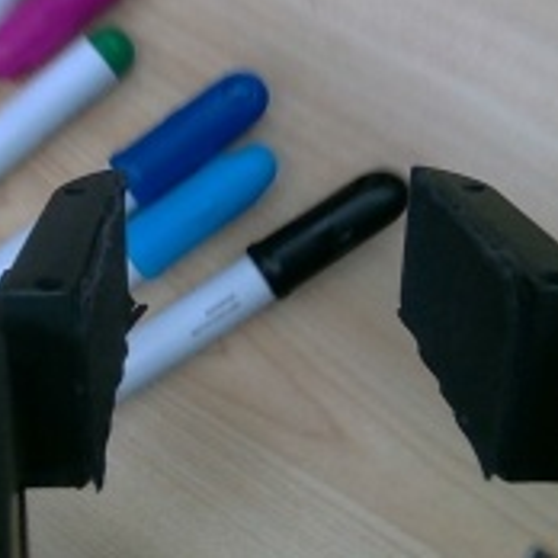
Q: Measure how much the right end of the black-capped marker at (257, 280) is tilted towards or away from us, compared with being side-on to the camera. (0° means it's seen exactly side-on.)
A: 0°
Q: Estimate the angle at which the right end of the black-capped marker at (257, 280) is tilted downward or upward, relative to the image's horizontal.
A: upward by 34°
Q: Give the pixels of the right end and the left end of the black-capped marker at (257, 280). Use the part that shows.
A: (403, 182) and (109, 378)
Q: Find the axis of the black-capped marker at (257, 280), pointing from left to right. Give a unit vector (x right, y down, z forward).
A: [0.83, -0.55, 0.02]
